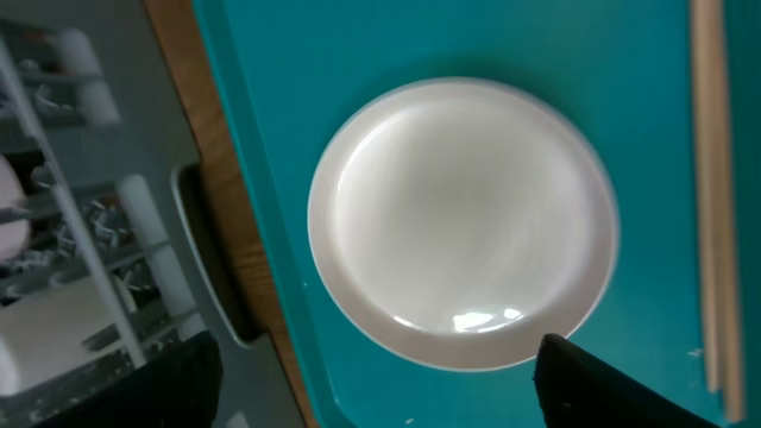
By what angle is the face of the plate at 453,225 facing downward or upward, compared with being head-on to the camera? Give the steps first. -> Normal (right, down, forward): [-0.29, 0.27, -0.92]
Result: 17° down
